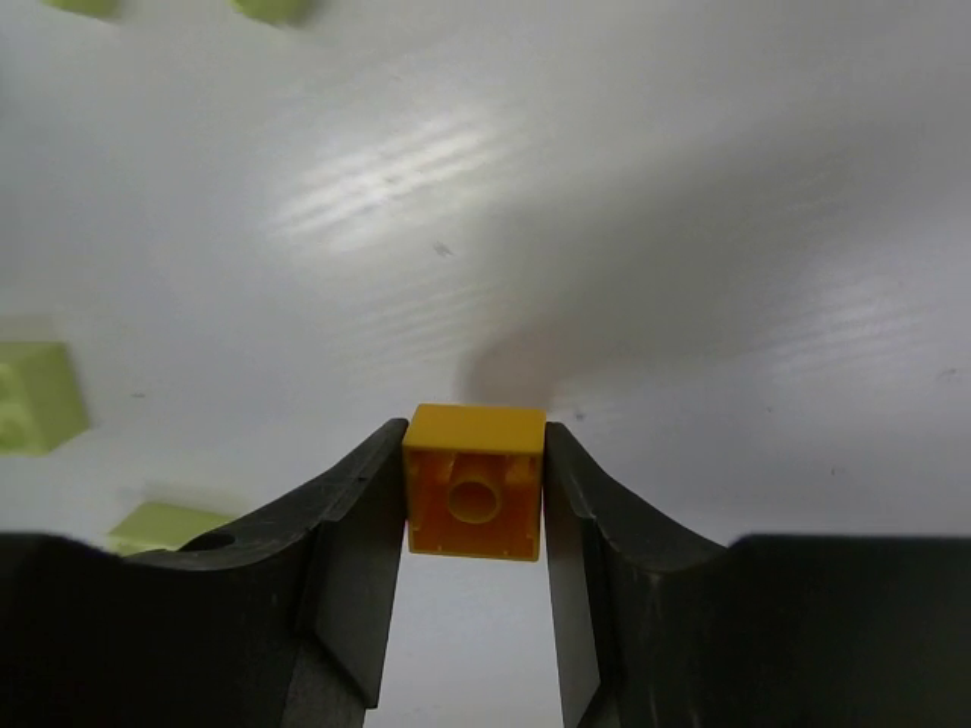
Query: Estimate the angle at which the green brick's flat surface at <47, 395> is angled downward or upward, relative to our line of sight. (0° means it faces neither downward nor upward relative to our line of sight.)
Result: 5 degrees downward
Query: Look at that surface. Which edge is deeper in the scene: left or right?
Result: The right edge
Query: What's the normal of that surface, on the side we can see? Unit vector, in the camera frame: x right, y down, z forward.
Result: x=0.98, y=0.04, z=-0.21
